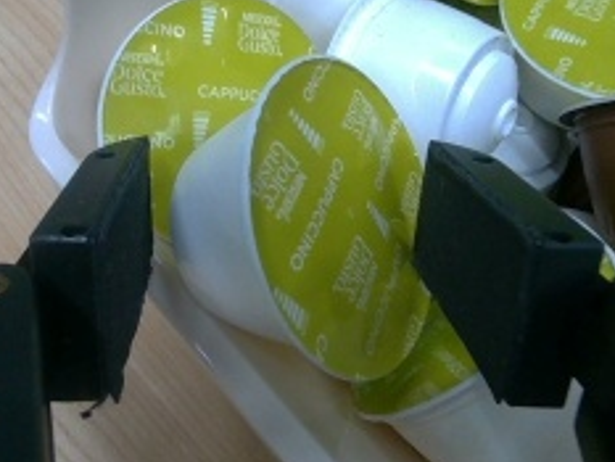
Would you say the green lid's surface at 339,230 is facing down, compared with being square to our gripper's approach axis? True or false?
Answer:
false
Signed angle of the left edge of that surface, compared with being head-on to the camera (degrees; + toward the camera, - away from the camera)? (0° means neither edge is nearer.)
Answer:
48
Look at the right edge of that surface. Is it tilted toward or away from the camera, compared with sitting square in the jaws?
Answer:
away
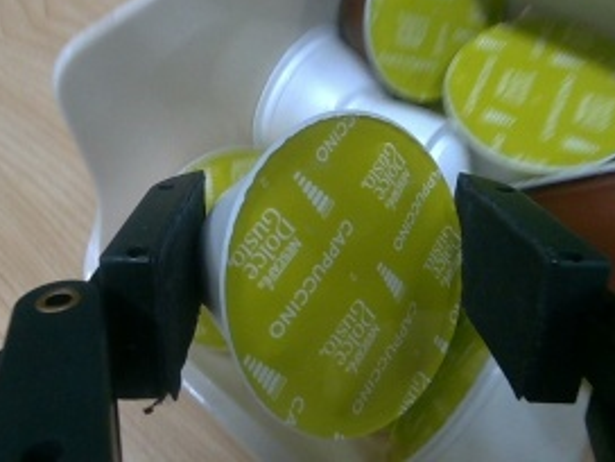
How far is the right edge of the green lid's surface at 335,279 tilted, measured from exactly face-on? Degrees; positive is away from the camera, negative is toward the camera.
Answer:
27
